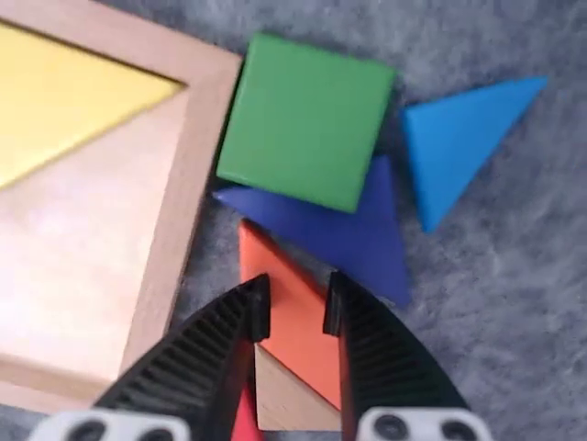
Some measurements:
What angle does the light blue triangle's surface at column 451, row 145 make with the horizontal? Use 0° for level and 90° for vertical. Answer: 3°
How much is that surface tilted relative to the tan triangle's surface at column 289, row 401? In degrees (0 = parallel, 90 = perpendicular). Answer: 4°
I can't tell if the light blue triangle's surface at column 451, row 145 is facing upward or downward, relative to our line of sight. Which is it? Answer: down
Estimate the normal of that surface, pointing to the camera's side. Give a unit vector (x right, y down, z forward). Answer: (0.03, 0.32, -0.95)
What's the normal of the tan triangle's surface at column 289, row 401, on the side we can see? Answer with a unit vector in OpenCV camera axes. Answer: (-0.01, 0.37, -0.93)
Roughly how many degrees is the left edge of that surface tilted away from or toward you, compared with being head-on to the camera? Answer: away by 2°
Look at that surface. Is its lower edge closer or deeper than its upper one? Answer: deeper
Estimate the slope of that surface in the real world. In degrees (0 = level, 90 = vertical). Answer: 1°
